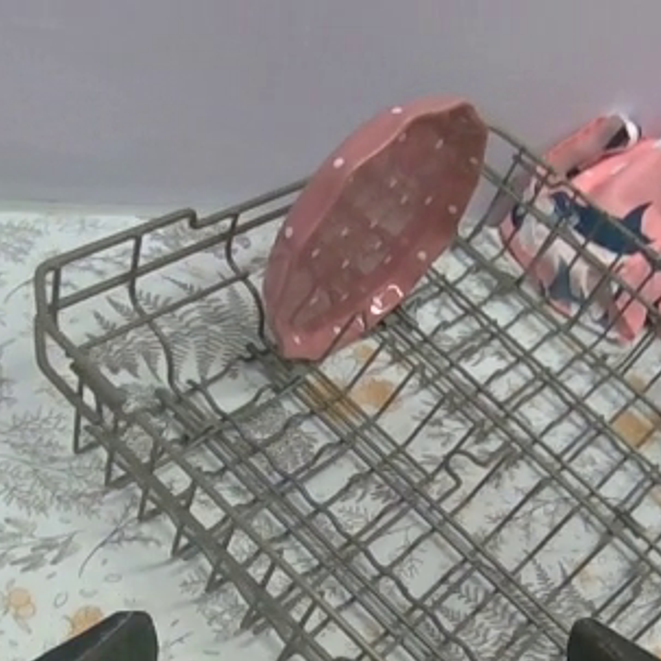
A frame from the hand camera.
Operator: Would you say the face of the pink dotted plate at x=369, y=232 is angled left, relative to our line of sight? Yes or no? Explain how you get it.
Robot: Normal (right, down, forward): [0.71, 0.62, -0.33]
Result: No.
